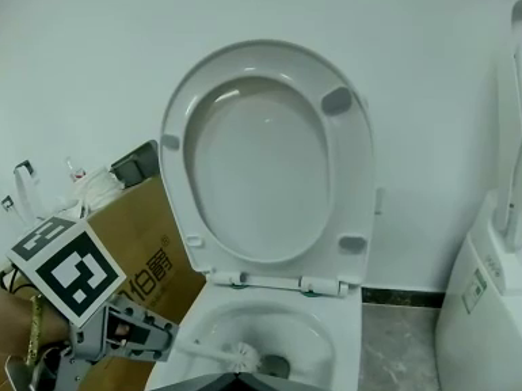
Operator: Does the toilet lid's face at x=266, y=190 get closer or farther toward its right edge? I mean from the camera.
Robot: closer
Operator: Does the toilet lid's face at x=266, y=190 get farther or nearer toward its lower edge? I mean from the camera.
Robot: farther
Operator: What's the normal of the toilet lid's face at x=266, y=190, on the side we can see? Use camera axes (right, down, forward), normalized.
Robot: [-0.31, 0.23, -0.92]
